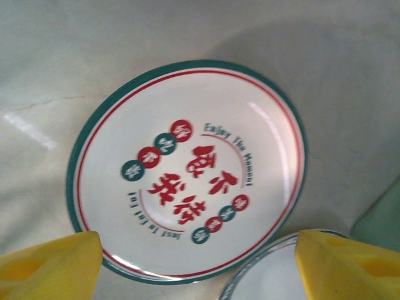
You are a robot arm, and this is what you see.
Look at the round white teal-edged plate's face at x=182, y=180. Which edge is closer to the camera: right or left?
left
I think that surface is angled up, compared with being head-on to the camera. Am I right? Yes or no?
no
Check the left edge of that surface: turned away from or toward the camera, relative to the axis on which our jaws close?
toward
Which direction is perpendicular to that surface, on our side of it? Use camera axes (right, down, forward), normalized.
x=0.30, y=0.34, z=-0.89
